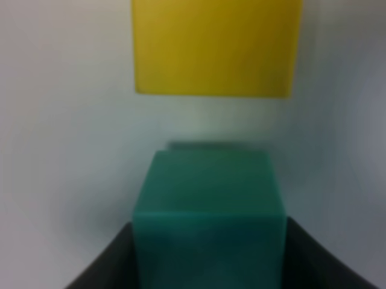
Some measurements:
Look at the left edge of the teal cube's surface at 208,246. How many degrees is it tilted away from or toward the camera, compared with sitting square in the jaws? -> 4 degrees away
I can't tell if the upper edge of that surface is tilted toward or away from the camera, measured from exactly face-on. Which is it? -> Toward
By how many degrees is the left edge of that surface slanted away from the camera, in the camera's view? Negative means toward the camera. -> 0
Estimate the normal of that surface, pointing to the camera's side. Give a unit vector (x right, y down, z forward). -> x=-0.03, y=0.32, z=-0.95
